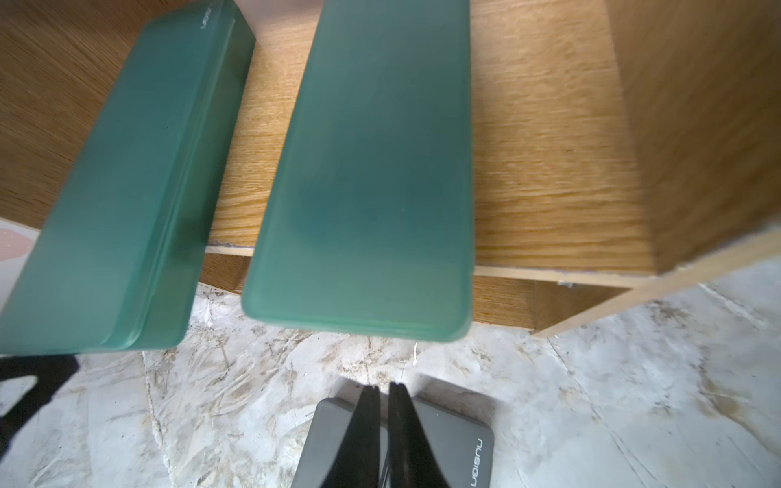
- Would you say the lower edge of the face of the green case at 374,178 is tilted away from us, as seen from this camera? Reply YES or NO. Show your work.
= Normal (right, down, forward): x=-0.25, y=-0.37, z=-0.89
Result: NO
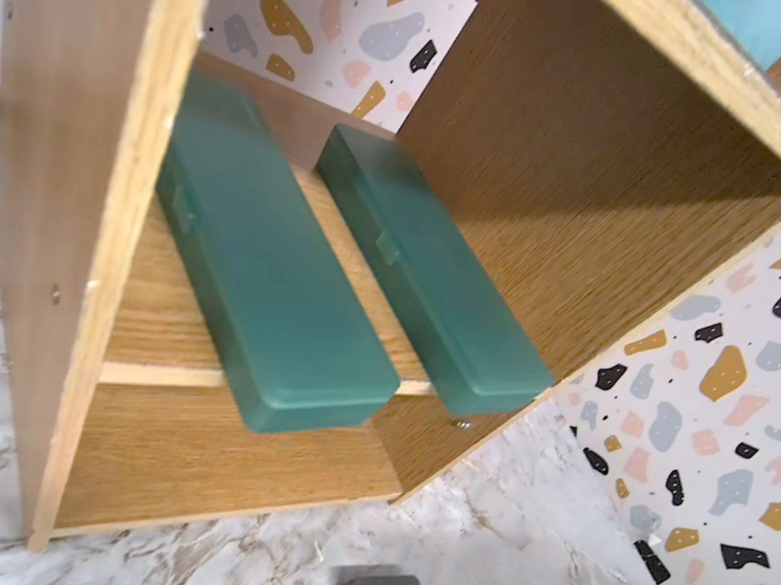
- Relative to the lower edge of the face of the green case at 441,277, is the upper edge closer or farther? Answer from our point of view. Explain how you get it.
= Normal (right, down, forward): x=0.57, y=-0.67, z=-0.48
Result: farther
